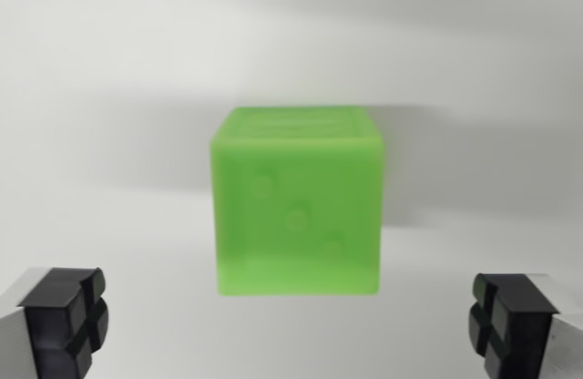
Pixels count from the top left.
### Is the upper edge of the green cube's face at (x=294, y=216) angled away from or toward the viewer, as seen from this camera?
toward the viewer

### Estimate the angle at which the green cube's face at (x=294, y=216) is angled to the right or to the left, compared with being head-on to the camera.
0°

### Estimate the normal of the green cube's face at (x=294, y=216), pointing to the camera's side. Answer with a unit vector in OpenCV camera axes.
x=-0.01, y=0.30, z=-0.95

